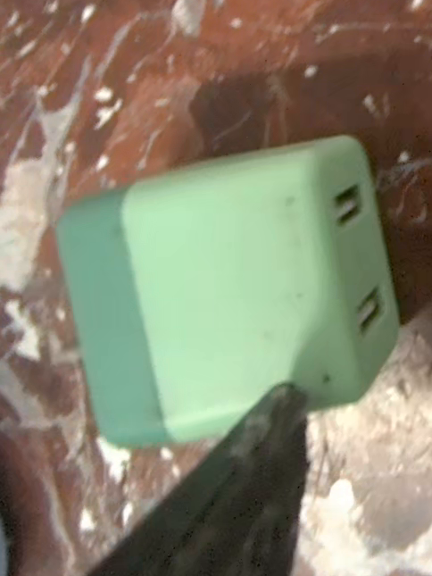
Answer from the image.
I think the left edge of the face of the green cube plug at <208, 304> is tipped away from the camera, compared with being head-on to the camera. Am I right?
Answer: Yes
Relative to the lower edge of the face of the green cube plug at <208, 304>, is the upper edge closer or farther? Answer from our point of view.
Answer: Closer
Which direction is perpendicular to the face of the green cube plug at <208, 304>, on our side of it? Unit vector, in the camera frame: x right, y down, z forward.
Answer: [-0.51, 0.31, -0.80]
